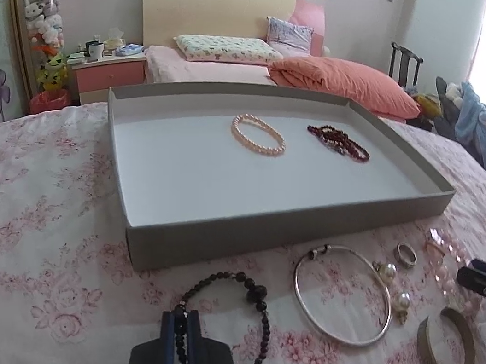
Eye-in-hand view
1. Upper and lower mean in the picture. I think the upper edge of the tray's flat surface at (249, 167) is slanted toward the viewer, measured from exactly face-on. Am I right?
No.
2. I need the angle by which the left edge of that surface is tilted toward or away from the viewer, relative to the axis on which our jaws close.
1° toward.
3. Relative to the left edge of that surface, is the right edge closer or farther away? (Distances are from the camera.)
Farther away.
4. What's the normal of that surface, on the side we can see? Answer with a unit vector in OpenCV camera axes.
[0.20, -0.78, -0.60]
